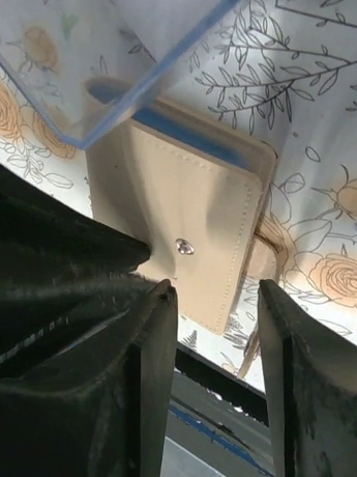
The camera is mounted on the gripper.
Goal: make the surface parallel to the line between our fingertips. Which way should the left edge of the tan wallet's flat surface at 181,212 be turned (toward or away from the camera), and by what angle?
Turn it 29 deg toward the camera.

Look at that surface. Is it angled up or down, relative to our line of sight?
Down.

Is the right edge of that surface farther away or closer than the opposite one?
Closer.

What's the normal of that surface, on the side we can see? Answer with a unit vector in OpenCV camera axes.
(-0.55, 0.59, -0.59)

